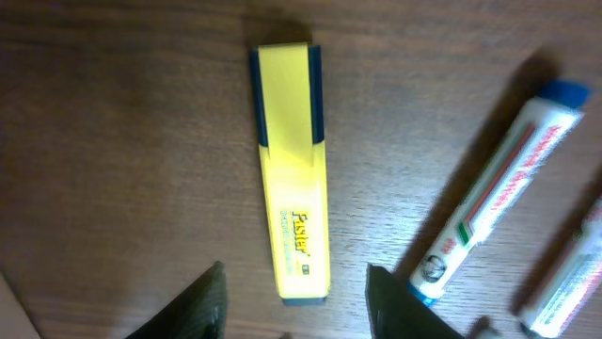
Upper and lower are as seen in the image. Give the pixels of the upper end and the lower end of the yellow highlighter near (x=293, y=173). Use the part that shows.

(x=283, y=44) and (x=304, y=304)

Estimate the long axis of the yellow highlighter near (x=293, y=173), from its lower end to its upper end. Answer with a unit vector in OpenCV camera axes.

x=-0.06, y=-0.89, z=-0.45

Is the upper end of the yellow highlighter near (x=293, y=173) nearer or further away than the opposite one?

nearer

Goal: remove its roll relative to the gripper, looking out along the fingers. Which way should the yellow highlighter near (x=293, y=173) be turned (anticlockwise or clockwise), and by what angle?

turn it 4 degrees clockwise

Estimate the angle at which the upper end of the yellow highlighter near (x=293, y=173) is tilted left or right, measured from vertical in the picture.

5 degrees left

